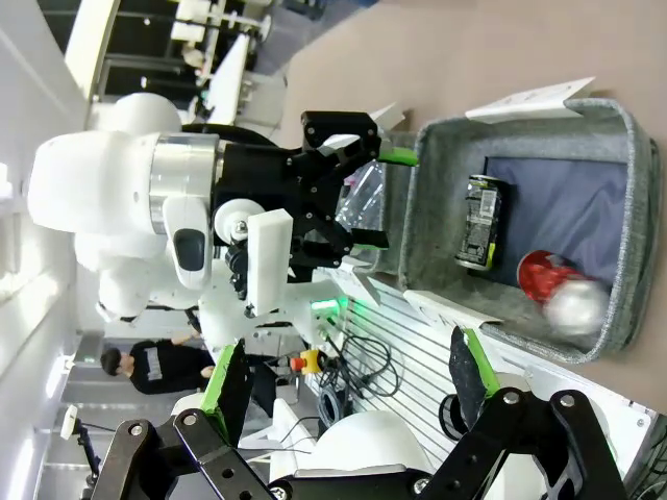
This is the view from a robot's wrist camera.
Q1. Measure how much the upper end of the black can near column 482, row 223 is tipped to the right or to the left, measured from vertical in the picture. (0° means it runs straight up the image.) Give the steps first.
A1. Ends: upper column 488, row 176; lower column 476, row 270
Result: 8° right

